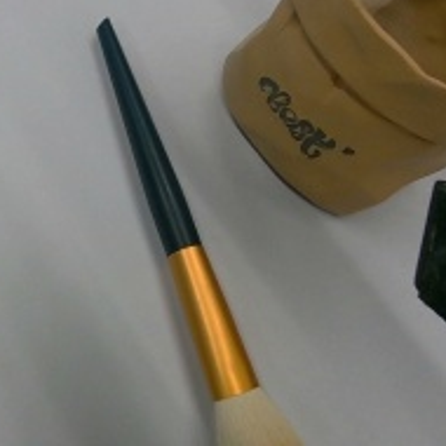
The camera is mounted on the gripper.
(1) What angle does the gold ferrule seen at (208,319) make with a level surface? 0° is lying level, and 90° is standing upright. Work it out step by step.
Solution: Ends: upper (183,250); lower (236,395)
Axis, lower to upper (right, down, forward): (-0.36, -0.90, 0.24)
Up: (0.30, -0.35, -0.89)
Result: 0 degrees.
